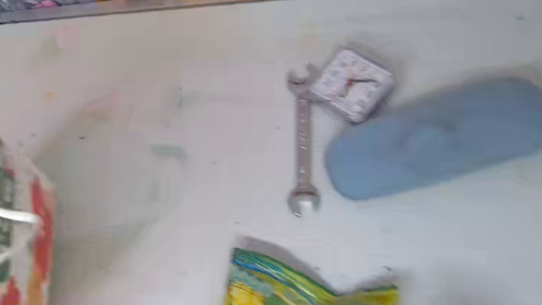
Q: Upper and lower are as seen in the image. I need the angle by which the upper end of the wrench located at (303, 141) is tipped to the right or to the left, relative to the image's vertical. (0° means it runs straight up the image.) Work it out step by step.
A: Ends: upper (302, 67); lower (305, 217)
Result: 1° left
